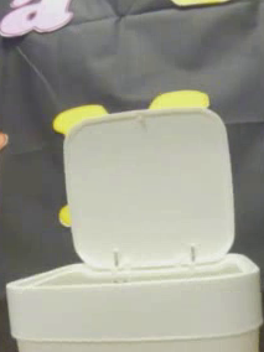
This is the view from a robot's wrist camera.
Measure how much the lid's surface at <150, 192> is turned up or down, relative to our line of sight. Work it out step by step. Normal (right, down, forward): (-0.20, -0.06, -0.98)
Result: 1° up
